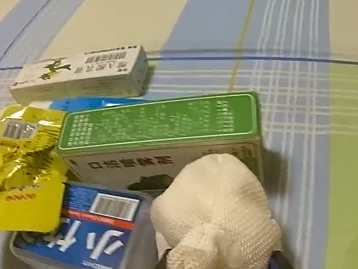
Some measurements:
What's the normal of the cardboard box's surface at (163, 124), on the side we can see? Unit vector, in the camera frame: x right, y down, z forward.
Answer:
x=-0.24, y=-0.56, z=-0.79
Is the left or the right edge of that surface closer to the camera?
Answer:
Right
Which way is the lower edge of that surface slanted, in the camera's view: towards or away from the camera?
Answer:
Towards
